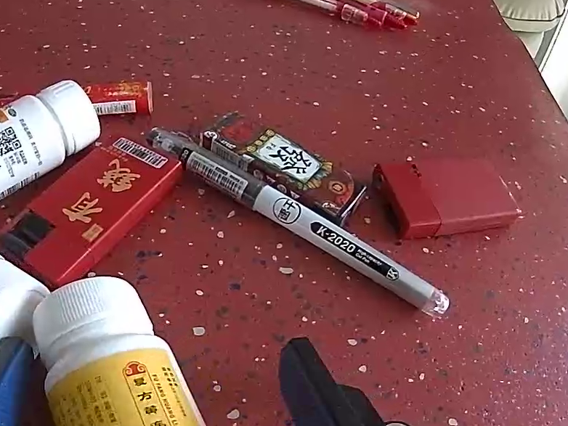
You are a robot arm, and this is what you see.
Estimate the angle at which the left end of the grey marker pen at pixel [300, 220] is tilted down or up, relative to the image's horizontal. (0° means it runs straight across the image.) up by 31°
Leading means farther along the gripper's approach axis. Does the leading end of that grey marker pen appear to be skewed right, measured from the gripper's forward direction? no
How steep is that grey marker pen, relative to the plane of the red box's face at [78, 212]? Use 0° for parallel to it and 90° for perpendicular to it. 1°
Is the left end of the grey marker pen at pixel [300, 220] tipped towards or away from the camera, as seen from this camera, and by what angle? away by 10°
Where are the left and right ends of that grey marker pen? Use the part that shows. [148, 133] and [445, 313]
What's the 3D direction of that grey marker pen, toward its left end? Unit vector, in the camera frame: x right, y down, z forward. x=-0.85, y=-0.50, z=0.19
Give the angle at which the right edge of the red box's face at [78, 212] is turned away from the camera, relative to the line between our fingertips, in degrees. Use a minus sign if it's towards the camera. -3
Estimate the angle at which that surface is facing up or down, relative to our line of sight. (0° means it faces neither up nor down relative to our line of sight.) up by 40°
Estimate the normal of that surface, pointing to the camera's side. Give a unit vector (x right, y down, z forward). x=0.18, y=-0.63, z=-0.76
